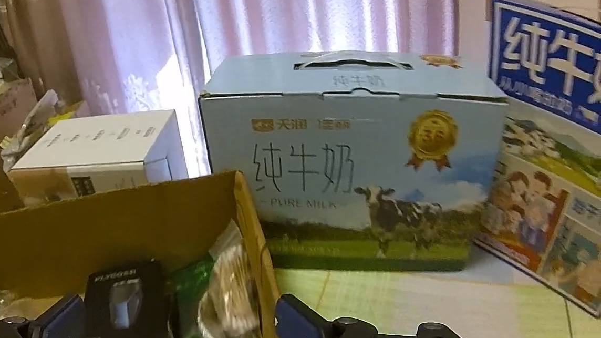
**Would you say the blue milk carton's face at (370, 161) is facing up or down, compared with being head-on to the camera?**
Down

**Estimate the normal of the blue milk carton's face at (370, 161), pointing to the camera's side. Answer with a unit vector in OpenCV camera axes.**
(-0.05, 0.55, -0.84)

